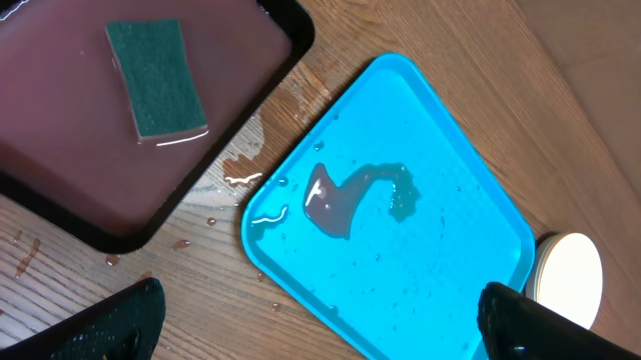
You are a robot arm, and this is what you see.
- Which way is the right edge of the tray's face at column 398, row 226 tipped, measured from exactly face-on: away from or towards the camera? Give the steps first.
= Normal (right, down, forward): [0.46, -0.02, -0.89]
Result: Away
